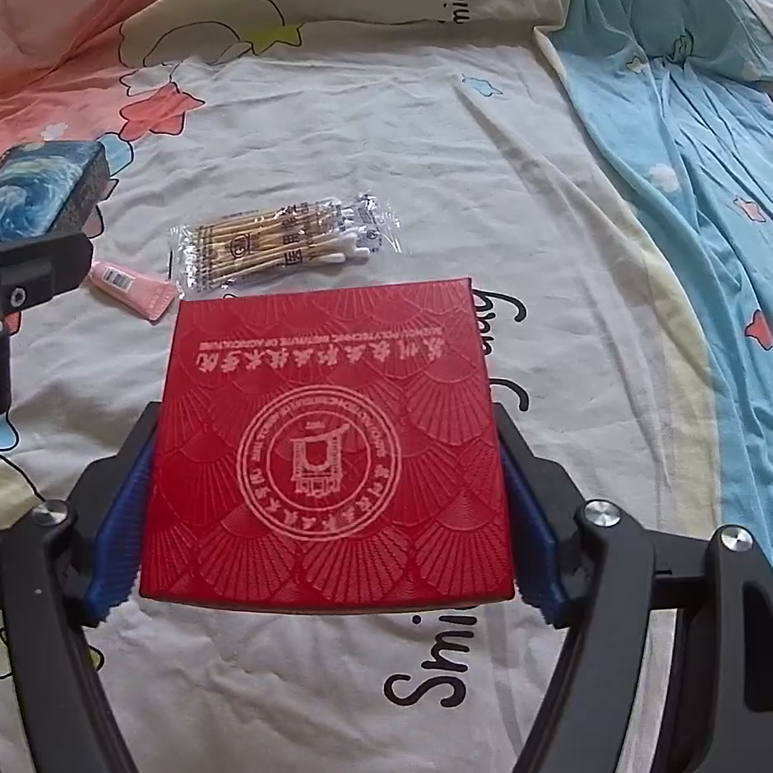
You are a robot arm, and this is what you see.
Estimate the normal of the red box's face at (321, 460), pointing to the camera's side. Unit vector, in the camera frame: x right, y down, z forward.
[-0.04, -0.43, -0.90]
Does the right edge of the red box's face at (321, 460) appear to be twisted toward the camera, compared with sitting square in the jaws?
yes
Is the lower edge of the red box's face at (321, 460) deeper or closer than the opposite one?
closer
